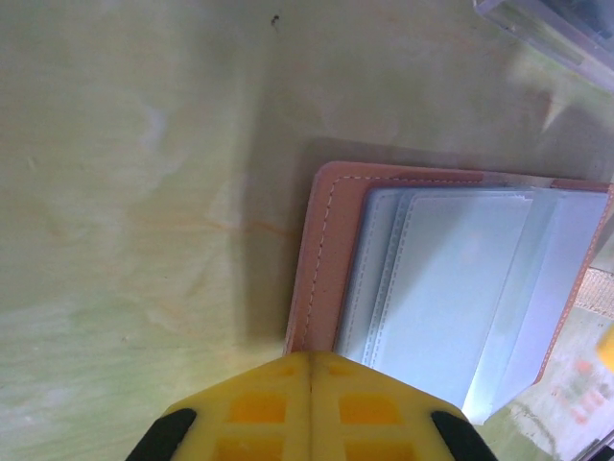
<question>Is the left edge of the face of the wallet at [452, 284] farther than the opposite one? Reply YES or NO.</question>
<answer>NO</answer>
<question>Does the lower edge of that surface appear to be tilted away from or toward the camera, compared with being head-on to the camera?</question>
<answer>away</answer>
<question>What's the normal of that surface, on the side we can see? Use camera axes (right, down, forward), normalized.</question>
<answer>(0.52, 0.28, -0.80)</answer>
